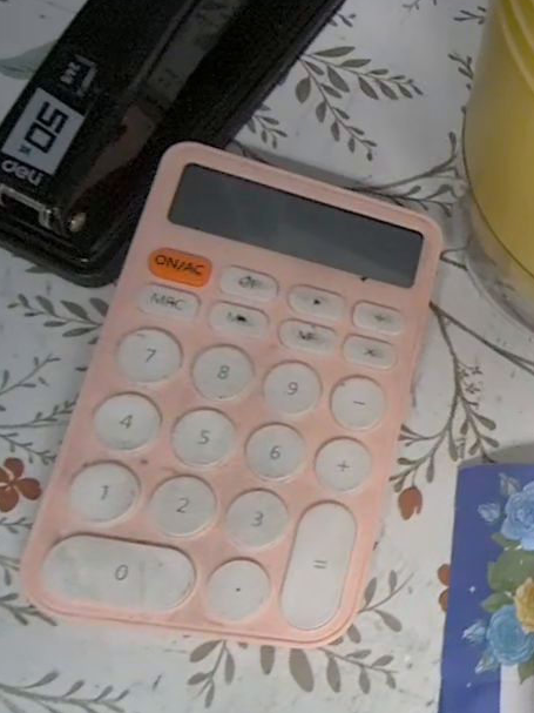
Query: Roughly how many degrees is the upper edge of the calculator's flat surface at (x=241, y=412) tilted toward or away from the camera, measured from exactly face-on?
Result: away from the camera by 14°
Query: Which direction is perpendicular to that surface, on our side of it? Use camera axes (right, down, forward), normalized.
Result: [-0.07, -0.30, -0.95]
